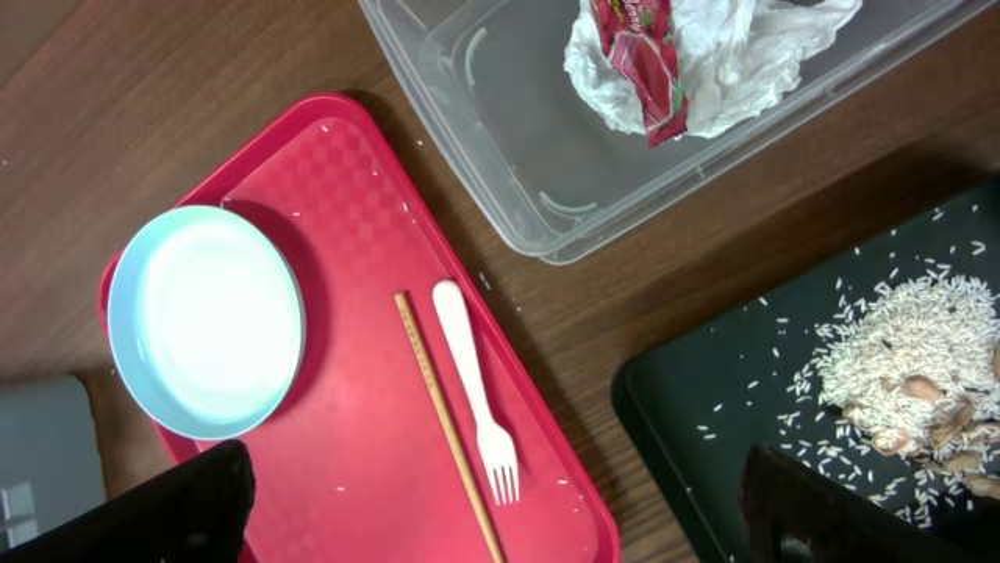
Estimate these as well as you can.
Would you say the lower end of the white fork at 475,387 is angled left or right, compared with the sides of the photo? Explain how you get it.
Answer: Ends: lower 512,502; upper 442,281
Result: right
